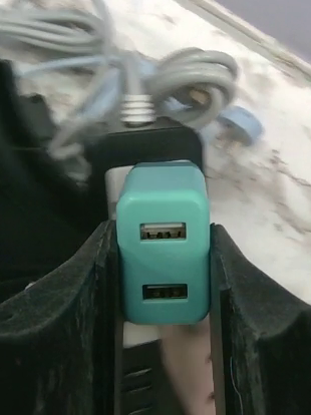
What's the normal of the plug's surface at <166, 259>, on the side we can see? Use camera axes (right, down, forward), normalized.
x=0.01, y=0.18, z=-0.98
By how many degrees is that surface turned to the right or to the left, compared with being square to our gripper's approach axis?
7° to the right
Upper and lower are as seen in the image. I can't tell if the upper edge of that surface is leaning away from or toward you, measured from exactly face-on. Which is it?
Toward me
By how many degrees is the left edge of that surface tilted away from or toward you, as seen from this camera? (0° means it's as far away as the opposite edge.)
2° toward me
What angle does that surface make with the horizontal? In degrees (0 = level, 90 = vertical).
24°
